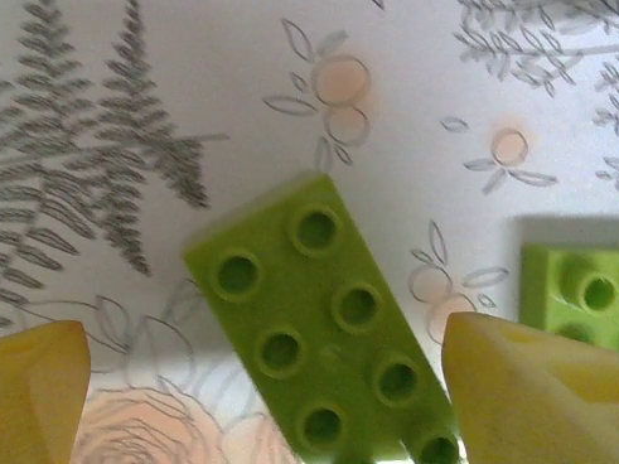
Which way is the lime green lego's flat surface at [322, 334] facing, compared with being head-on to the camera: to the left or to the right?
to the right
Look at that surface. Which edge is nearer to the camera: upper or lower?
the upper edge
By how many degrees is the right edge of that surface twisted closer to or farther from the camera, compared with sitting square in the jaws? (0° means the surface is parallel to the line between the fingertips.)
5° farther from the camera
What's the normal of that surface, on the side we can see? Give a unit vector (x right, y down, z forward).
[0.19, 0.20, -0.96]
